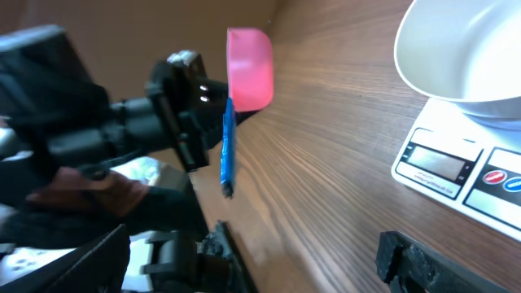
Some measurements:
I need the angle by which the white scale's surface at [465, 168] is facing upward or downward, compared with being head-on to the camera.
14 degrees upward
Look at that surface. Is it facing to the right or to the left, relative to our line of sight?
to the left
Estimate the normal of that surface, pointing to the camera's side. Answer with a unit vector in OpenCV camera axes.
x=-0.84, y=-0.27, z=-0.46
